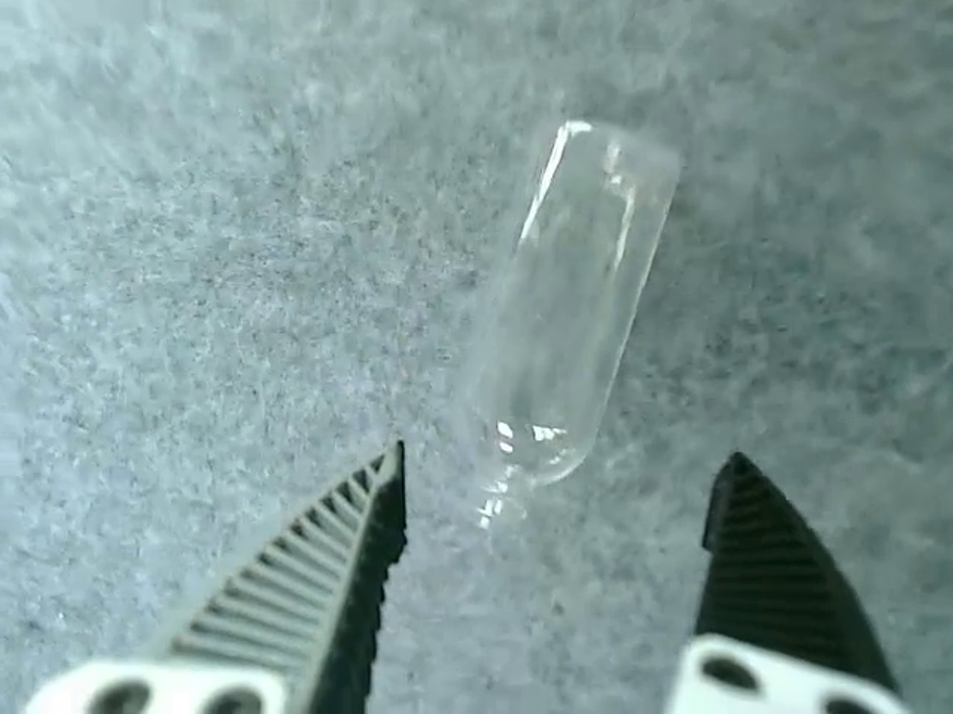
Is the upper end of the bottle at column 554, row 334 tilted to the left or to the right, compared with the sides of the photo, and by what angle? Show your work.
Ends: upper column 622, row 129; lower column 490, row 529
Result: 18 degrees right.
